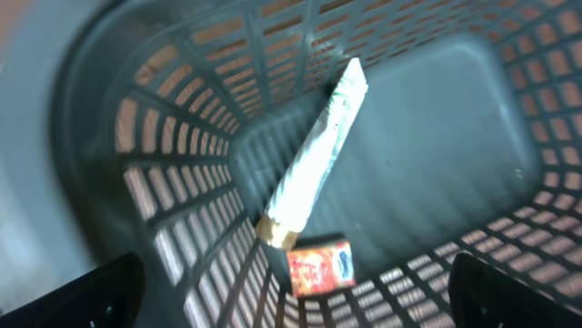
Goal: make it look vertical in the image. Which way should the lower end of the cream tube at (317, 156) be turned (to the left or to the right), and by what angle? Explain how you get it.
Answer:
Ends: lower (271, 245); upper (366, 63)
Result: turn it right by 28 degrees
